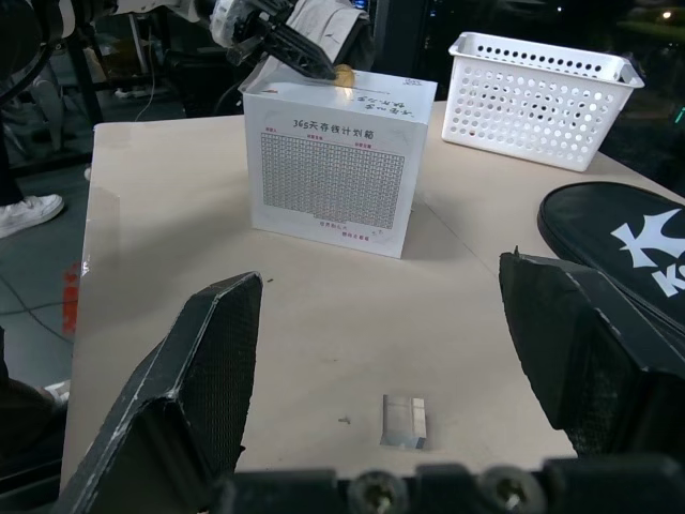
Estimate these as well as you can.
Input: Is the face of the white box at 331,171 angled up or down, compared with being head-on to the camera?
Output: down
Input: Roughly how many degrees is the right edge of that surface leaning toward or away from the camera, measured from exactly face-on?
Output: toward by 22°
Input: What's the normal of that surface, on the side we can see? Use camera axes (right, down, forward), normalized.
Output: [-0.33, 0.50, -0.80]
